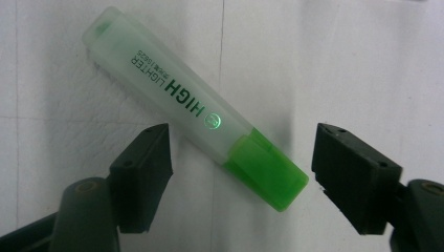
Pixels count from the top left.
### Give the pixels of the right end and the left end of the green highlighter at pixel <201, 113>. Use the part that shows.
<295, 196> and <95, 21>

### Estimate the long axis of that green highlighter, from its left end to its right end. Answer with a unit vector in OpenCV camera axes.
[0.74, 0.65, 0.18]

